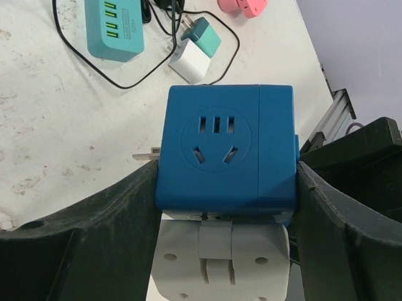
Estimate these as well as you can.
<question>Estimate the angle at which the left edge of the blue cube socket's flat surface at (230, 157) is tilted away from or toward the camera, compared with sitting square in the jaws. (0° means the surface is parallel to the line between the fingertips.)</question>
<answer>Away from the camera by 3 deg.</answer>
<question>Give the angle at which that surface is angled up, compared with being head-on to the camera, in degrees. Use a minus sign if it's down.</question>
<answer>22</answer>
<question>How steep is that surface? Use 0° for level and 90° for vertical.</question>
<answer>54 deg.</answer>
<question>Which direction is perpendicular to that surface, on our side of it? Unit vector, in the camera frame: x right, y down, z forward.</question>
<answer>[-0.17, -0.39, -0.90]</answer>
